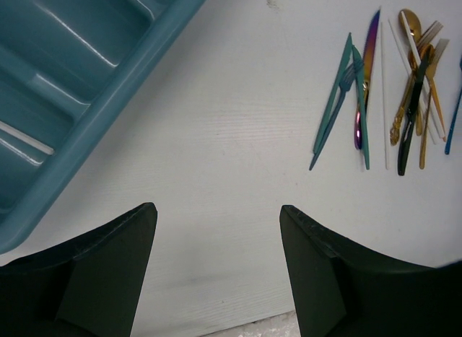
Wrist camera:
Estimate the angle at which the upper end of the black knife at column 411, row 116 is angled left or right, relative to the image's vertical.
12 degrees right

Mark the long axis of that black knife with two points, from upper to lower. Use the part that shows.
column 425, row 50 and column 398, row 175

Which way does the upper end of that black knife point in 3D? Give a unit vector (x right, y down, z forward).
x=0.16, y=-0.98, z=-0.06

